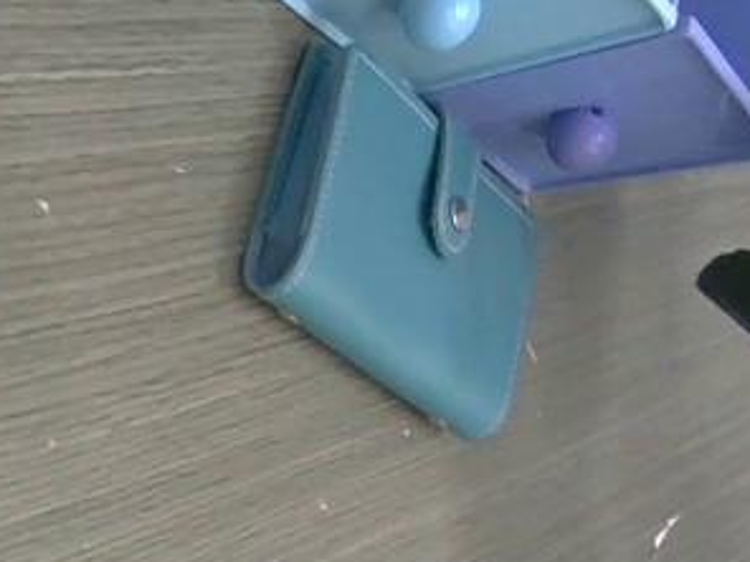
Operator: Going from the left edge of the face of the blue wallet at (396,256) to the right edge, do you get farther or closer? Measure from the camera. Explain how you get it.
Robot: Normal (right, down, forward): (0.81, -0.10, -0.57)
Result: Farther
